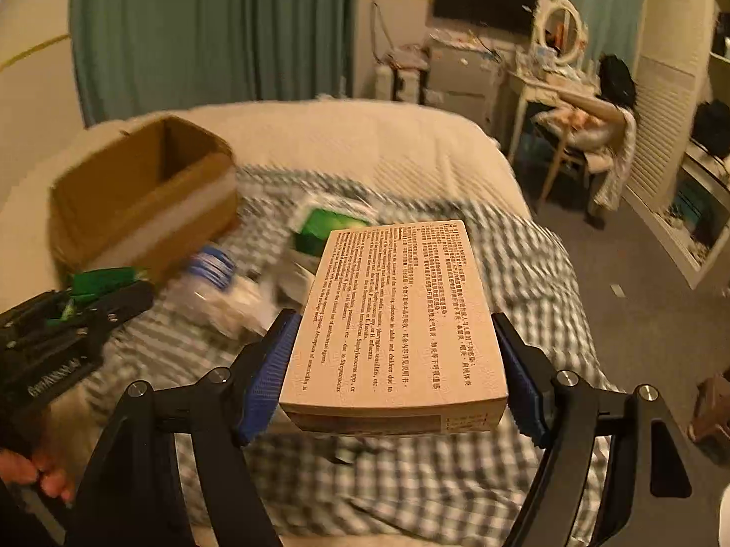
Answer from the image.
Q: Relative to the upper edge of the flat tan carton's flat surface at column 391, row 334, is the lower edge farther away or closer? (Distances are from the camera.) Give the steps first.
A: Normal (right, down, forward): (-0.15, -0.72, -0.67)
Result: closer
